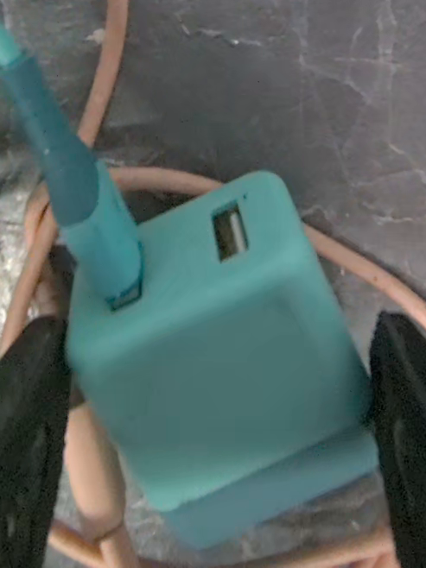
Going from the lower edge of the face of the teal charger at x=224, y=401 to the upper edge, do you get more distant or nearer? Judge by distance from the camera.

nearer

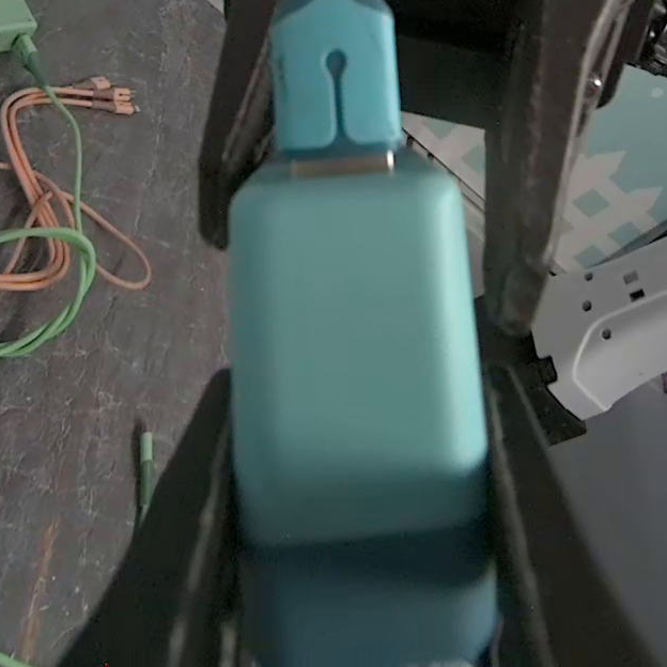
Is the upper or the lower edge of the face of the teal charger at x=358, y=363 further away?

lower

